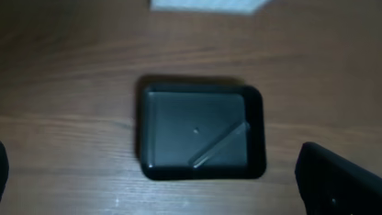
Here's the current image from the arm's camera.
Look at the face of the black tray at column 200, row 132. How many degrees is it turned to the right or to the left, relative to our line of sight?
19 degrees to the right

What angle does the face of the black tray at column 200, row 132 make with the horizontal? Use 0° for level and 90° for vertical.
0 degrees

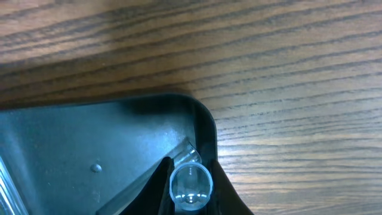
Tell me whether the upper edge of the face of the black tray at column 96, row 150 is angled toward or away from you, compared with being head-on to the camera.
toward me

